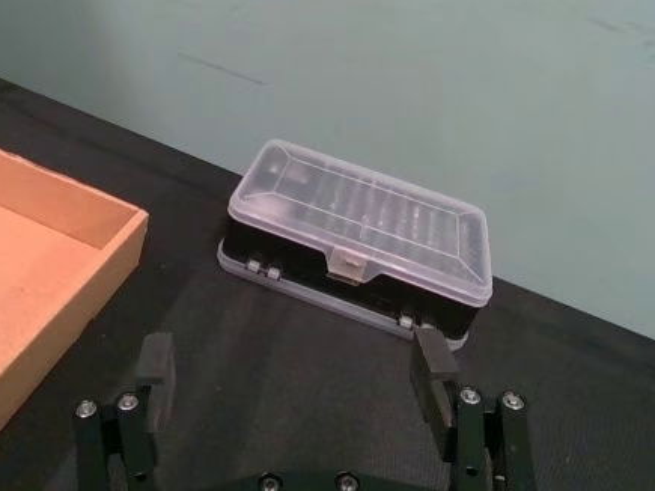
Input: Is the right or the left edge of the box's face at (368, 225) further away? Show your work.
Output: Normal (right, down, forward): x=0.29, y=-0.71, z=-0.64
Result: Right.
